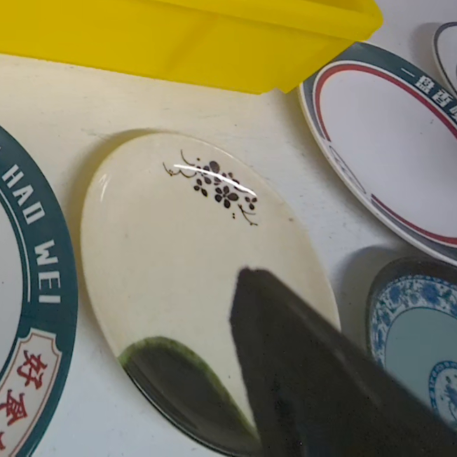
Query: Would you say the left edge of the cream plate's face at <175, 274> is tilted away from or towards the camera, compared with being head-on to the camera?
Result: towards
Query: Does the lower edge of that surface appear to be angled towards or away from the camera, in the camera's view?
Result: towards
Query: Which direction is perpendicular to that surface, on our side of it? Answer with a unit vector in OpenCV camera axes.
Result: [0.58, -0.37, -0.72]
